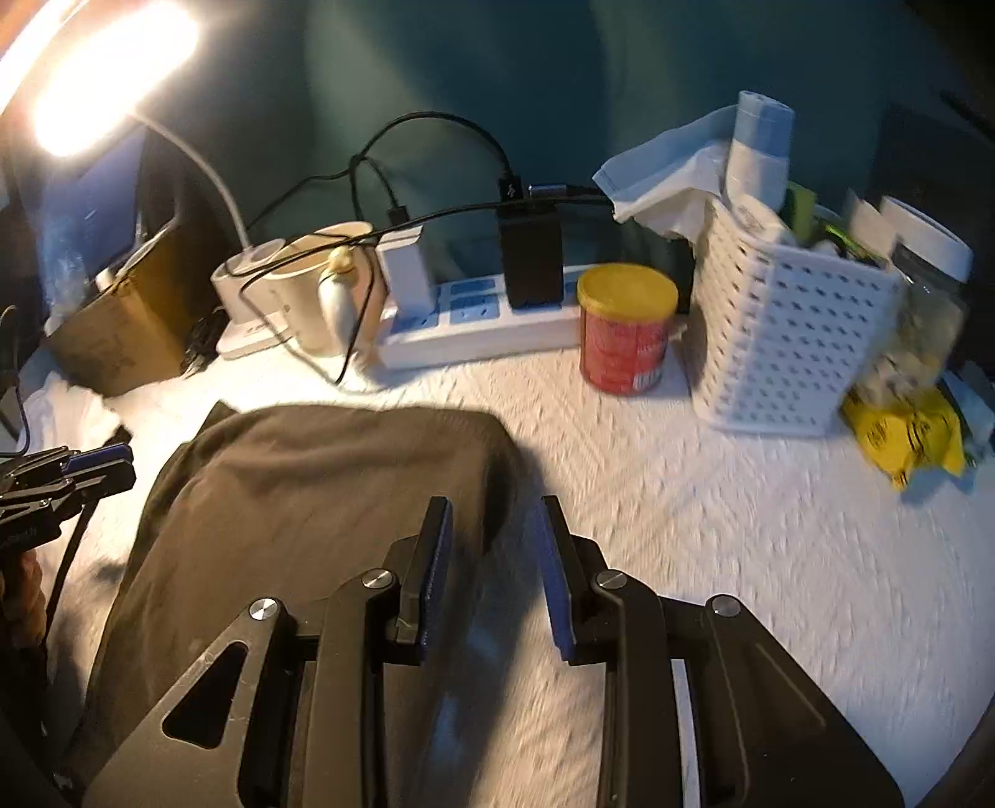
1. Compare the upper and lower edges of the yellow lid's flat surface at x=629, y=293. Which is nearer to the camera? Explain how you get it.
Normal (right, down, forward): (-0.15, -0.61, -0.78)
Result: lower
